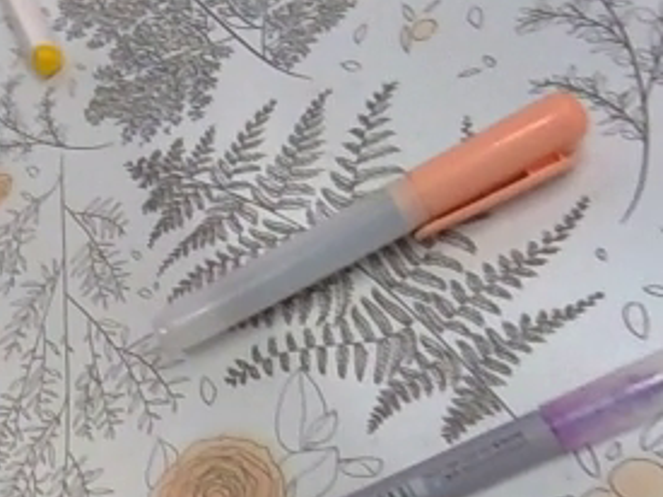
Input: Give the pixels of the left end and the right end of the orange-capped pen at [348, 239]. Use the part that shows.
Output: [154, 339] and [587, 116]
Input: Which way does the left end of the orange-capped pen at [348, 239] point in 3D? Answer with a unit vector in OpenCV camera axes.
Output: [-0.88, 0.46, 0.07]
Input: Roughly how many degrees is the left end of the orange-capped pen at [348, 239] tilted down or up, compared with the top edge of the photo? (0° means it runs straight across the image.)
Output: 27° down
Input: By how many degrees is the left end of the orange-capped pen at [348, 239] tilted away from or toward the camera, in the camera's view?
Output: 3° away from the camera
